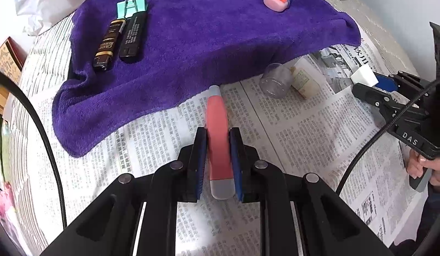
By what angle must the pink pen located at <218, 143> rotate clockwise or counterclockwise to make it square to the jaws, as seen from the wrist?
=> Turn it 7 degrees clockwise.
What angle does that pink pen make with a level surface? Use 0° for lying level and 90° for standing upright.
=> 2 degrees.
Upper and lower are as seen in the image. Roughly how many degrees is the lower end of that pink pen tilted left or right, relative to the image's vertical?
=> 5 degrees right.
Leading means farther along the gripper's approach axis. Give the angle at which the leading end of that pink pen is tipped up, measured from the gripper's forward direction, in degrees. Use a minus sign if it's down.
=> 45
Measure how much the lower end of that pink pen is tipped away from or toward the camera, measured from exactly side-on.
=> 12 degrees toward.
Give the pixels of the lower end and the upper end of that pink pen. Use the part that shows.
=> <223, 199> and <213, 86>
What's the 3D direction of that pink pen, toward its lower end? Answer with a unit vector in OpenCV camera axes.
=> (0.09, 0.96, -0.27)
